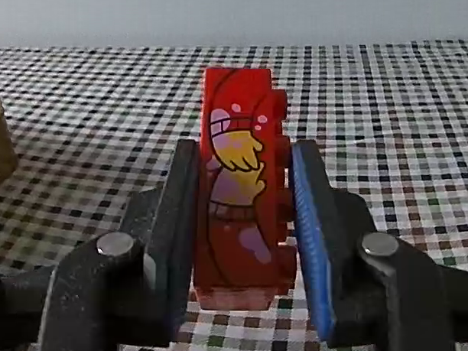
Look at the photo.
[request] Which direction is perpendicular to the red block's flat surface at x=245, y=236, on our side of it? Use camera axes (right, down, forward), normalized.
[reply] [0.01, -0.12, -0.99]
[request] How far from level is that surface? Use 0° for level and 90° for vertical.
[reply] 46 degrees.
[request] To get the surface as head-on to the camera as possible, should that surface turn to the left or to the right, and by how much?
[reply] Turn it to the left by 2 degrees.
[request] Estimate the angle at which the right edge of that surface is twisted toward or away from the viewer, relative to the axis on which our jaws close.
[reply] Away from the viewer by 1 degree.
